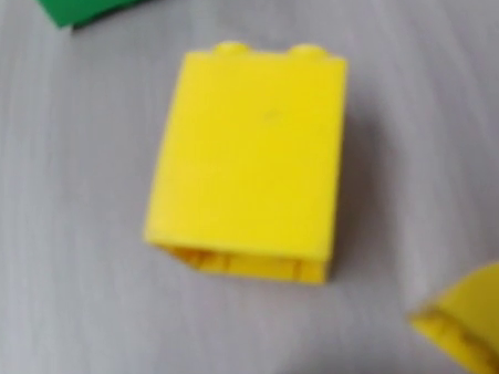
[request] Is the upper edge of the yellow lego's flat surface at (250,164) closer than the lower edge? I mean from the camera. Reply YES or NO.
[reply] NO
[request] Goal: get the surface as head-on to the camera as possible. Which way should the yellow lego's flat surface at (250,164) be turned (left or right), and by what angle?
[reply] Turn it right by 10°.
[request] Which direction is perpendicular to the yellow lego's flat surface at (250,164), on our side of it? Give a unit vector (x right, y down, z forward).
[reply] [-0.16, -0.32, -0.93]
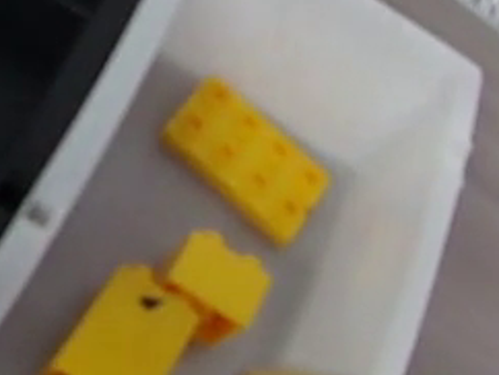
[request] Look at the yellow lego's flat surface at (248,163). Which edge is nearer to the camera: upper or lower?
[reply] The lower edge.
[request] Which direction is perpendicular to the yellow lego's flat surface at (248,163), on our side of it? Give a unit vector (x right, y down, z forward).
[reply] [0.32, -0.26, -0.91]
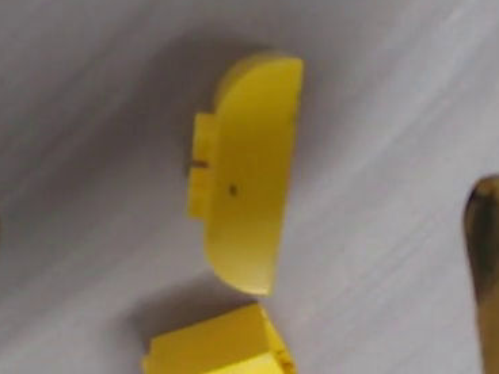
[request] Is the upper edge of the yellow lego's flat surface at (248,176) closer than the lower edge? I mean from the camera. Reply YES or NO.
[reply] YES
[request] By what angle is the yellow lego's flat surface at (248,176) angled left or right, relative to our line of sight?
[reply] Right by 5°.
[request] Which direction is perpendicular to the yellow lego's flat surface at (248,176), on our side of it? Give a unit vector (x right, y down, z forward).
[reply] [0.09, 0.30, -0.95]
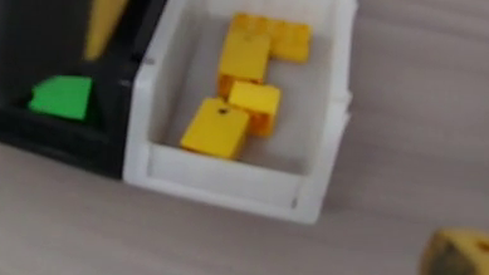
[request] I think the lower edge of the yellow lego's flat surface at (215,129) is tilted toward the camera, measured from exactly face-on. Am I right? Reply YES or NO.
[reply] YES
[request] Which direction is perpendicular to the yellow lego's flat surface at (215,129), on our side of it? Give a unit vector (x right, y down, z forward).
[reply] [0.05, -0.48, -0.88]
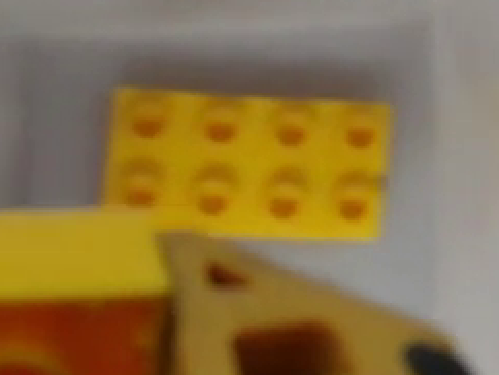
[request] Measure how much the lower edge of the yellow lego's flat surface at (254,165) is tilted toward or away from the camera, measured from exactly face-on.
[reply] Away from the camera by 3°.
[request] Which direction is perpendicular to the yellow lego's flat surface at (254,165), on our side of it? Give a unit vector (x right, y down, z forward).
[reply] [0.14, 0.08, -0.99]
